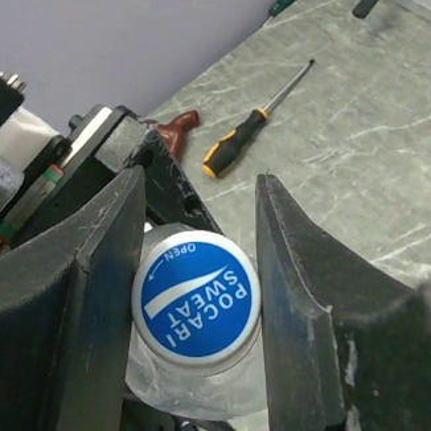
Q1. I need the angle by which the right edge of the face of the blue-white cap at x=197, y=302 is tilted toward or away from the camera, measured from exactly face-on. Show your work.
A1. Normal (right, down, forward): (-0.04, -0.12, -0.99)
Result: Toward by 4°

